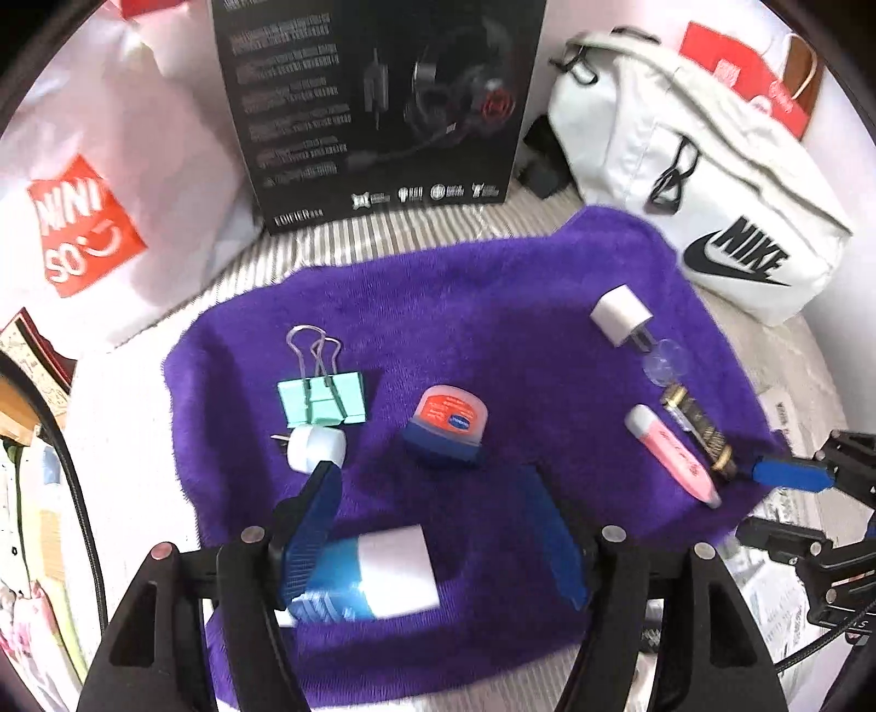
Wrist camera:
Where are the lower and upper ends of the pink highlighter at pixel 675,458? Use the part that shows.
717,508 and 631,410
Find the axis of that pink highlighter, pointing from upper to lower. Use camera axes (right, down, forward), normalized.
[0.68, 0.65, -0.34]
